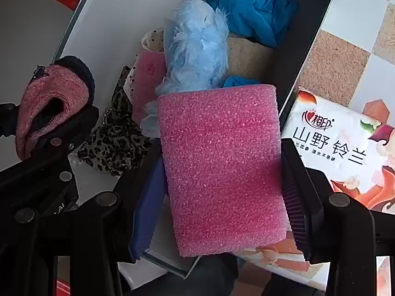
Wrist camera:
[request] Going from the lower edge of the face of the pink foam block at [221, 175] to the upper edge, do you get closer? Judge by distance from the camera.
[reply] yes
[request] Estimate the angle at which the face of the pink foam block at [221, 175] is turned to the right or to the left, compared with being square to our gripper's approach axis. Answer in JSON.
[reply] {"direction": "right", "degrees": 2}
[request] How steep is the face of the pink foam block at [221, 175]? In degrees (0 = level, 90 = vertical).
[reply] 15°
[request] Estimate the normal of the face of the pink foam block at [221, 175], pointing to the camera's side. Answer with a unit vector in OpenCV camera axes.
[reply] x=-0.06, y=0.16, z=-0.98
